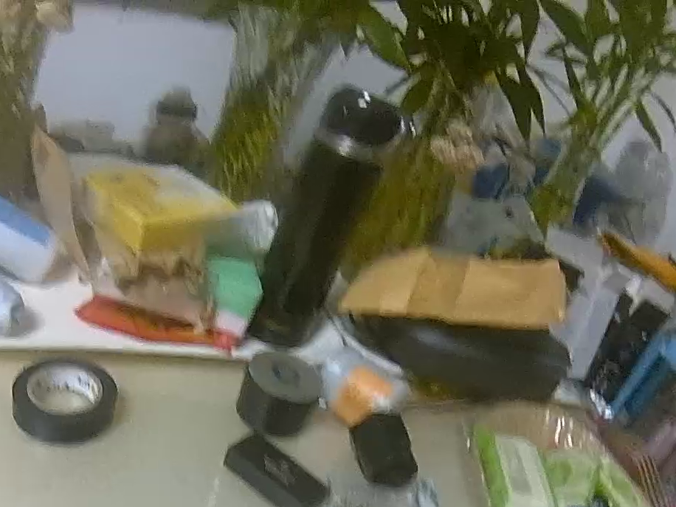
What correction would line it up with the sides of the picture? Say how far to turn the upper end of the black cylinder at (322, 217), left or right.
turn it left by 22 degrees
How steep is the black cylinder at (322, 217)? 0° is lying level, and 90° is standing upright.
88 degrees
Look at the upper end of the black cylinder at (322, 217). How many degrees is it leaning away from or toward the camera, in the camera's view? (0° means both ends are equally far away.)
toward by 18 degrees
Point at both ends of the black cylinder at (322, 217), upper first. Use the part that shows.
(372, 94) and (273, 344)
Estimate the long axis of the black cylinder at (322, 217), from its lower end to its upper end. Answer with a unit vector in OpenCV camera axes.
(0.36, -0.87, -0.34)
